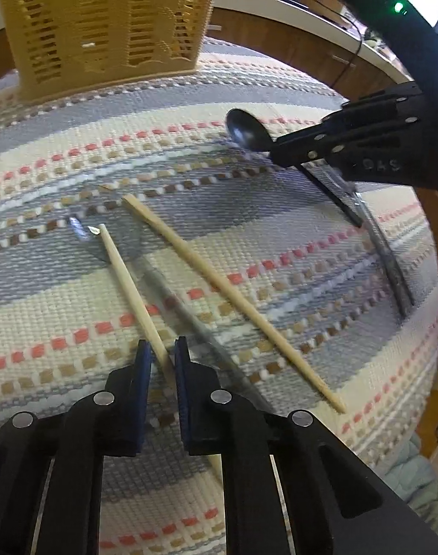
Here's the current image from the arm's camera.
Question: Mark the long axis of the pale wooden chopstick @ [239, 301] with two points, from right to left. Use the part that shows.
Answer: [345, 412] and [124, 195]

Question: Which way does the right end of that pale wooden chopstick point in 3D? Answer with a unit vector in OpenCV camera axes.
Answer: [0.73, 0.69, -0.01]

